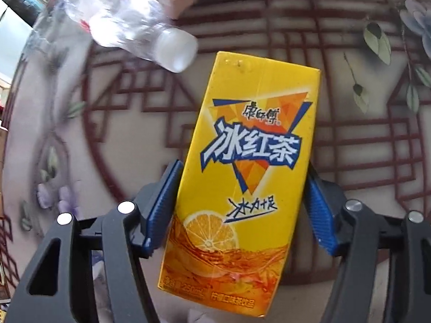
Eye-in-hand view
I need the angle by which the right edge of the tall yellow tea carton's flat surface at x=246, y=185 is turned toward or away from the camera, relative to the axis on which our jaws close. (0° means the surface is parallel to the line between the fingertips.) 3° toward the camera.
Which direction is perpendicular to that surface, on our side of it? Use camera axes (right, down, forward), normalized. (-0.15, -0.08, -0.99)
